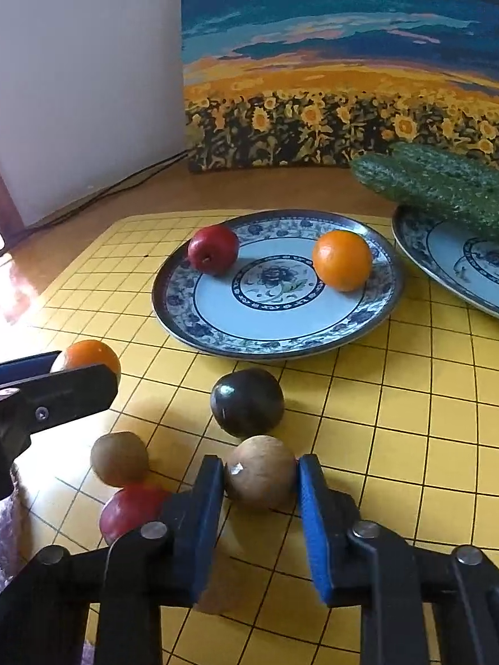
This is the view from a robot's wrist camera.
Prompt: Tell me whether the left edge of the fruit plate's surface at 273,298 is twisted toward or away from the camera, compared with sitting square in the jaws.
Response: away

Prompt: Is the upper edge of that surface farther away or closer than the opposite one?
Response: farther away

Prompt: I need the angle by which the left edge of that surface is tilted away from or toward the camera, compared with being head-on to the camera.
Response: 10° away

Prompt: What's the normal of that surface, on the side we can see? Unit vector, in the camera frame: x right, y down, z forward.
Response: [-0.16, -0.71, -0.69]

